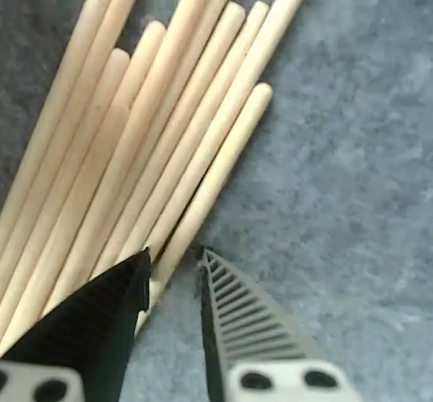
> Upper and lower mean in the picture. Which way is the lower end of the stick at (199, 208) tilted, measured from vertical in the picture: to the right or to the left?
Left.
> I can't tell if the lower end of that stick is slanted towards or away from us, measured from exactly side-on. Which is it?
Away.
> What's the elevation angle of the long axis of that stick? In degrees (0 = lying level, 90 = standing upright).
2°.
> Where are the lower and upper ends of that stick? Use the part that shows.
(132, 330) and (267, 84)
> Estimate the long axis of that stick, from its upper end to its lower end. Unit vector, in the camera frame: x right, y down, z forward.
(-0.46, 0.82, 0.33)
